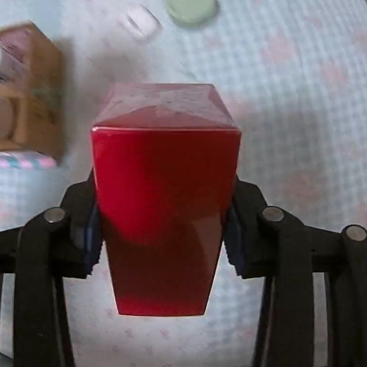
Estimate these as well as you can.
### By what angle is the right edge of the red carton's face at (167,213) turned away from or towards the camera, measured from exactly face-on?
Away by 2 degrees.

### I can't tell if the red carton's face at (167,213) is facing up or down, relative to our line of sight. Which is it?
Down.

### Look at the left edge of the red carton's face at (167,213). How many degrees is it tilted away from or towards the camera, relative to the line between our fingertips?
0 degrees.

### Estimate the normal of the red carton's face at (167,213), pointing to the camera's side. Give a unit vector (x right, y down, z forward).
(0.08, 0.54, -0.84)

